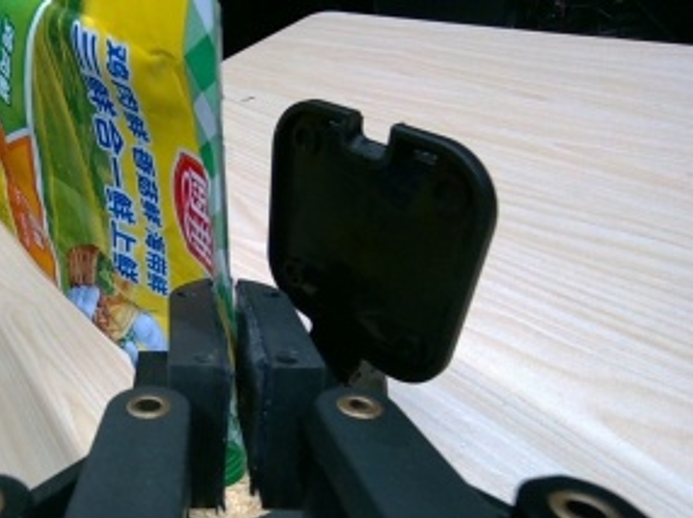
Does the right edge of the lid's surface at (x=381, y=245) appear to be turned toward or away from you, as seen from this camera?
toward
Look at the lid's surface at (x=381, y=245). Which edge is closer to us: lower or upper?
upper
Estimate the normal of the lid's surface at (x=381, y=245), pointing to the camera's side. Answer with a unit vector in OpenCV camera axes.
x=-0.73, y=0.29, z=-0.62
